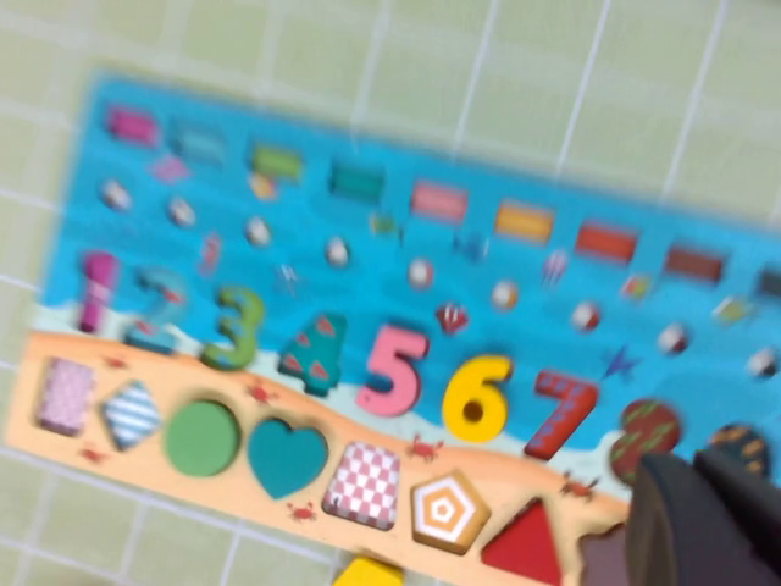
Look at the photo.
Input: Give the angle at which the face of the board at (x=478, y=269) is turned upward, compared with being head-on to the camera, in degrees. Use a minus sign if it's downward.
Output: 5
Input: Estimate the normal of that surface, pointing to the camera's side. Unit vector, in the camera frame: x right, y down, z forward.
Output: x=-0.08, y=-0.06, z=-1.00
